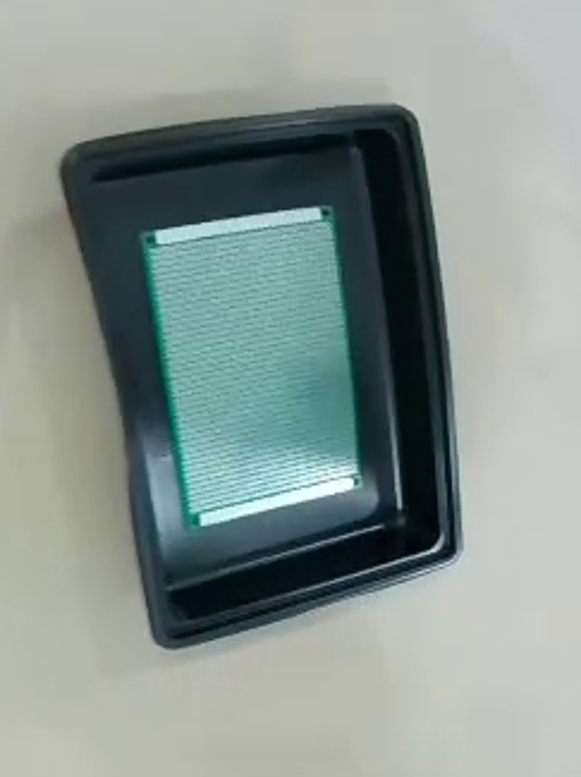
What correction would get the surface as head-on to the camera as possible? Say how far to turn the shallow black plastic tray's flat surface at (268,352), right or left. Turn it left by 23°
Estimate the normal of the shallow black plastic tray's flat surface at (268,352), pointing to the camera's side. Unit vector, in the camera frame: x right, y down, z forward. (0.41, 0.16, -0.90)
